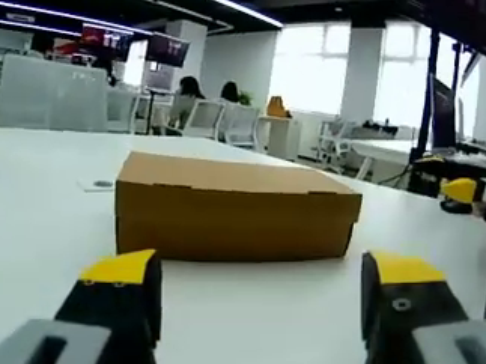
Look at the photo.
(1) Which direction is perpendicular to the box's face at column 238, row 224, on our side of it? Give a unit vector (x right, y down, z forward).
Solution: (0.22, 0.31, -0.92)
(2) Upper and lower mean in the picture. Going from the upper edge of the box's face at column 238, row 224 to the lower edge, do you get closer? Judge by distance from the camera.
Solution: nope
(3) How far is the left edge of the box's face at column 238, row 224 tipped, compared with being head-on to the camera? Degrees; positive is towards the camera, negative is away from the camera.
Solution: 13
